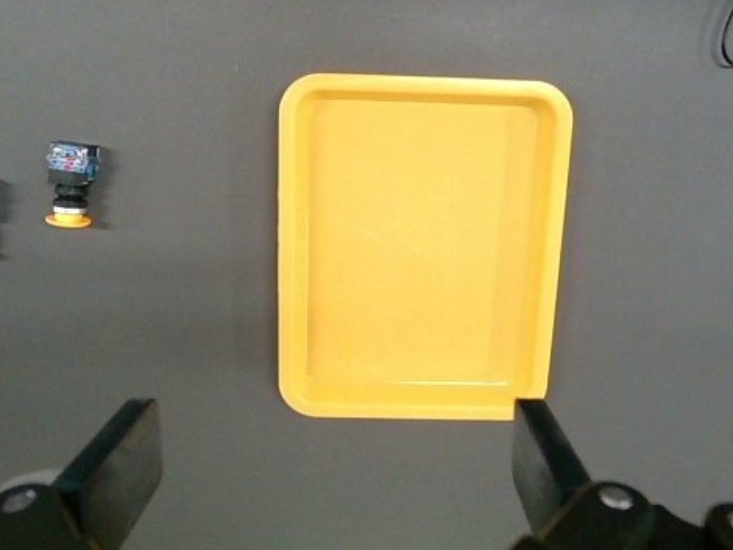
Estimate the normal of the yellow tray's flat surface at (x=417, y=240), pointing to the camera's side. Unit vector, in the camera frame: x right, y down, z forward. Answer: [0.02, 0.30, -0.95]
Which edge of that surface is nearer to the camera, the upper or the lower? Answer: upper
